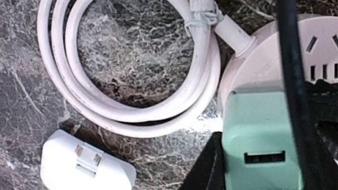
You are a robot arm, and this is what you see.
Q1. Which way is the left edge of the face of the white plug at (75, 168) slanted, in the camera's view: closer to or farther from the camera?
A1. farther from the camera

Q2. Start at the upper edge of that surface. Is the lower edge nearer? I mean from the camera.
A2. no

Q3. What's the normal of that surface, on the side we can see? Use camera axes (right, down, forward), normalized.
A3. x=-0.12, y=0.41, z=-0.91

